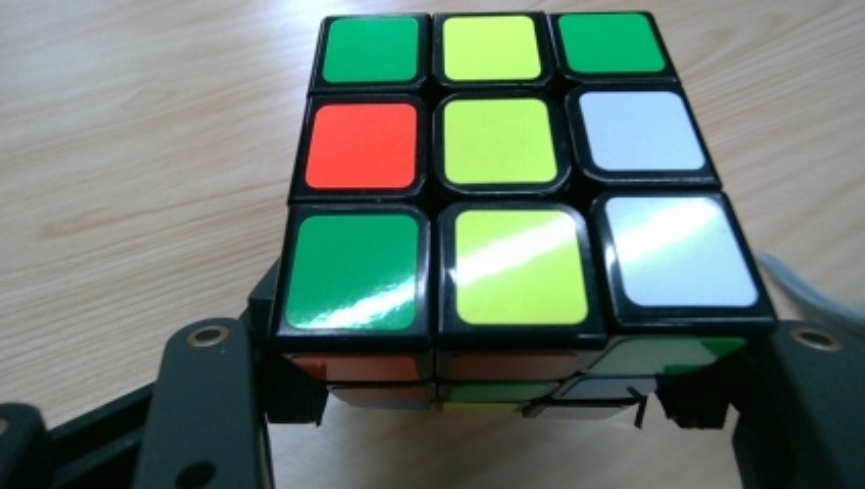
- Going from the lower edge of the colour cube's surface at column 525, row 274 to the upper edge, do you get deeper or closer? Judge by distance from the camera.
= Deeper
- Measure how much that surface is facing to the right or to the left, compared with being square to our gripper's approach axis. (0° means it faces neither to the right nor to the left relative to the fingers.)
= 3° to the left
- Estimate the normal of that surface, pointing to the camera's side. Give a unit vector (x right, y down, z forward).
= (-0.04, -0.46, -0.89)
